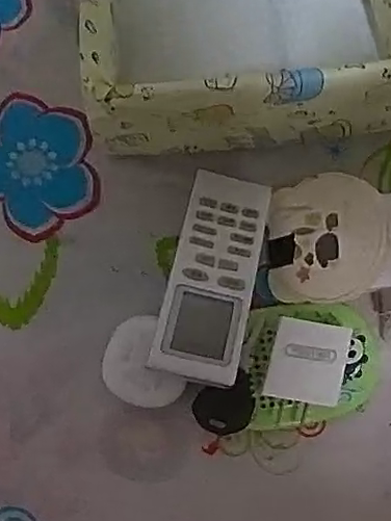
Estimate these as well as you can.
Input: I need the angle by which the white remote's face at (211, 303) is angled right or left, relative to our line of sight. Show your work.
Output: Normal (right, down, forward): x=0.12, y=-0.33, z=-0.94
Result: 8° right
